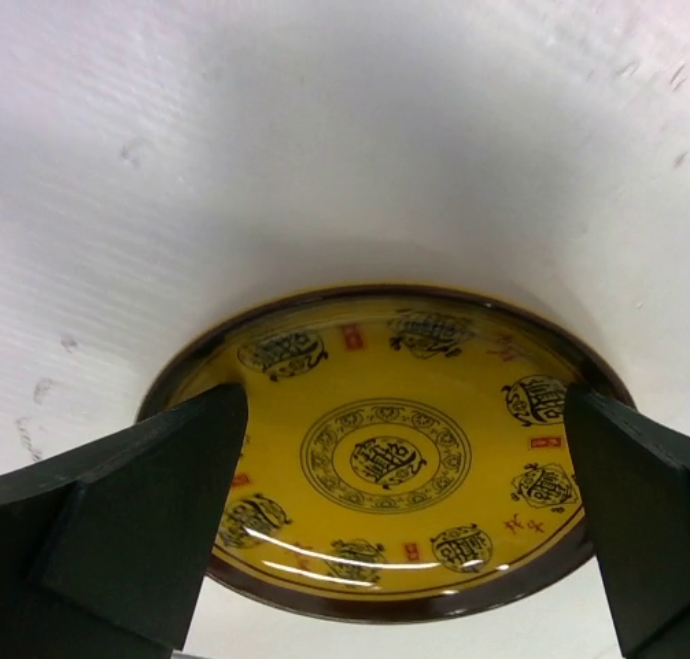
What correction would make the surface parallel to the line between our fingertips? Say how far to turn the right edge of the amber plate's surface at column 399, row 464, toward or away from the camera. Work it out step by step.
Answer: Normal (right, down, forward): (-0.11, 0.55, -0.83)
Line between the fingertips: (0.99, -0.01, -0.15)
Result: Turn it 1 degree toward the camera.
